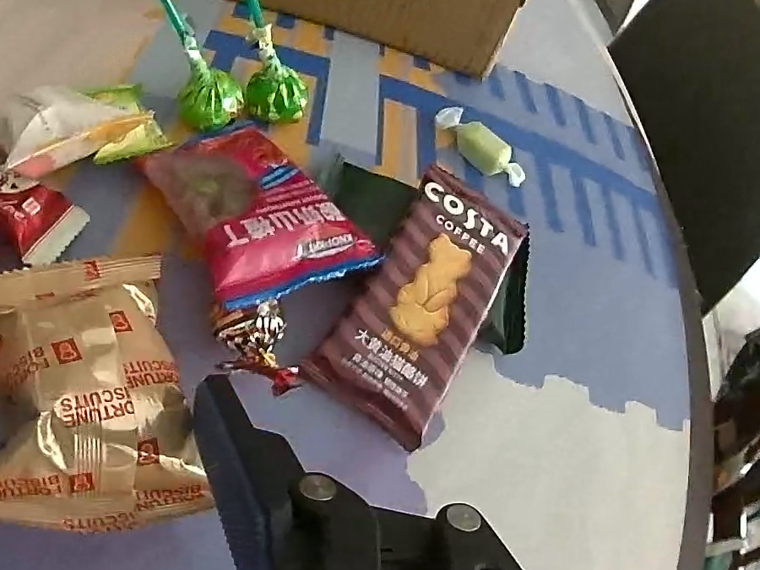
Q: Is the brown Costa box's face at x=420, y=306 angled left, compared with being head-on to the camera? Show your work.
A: Normal (right, down, forward): [0.29, -0.35, -0.89]
Result: nope
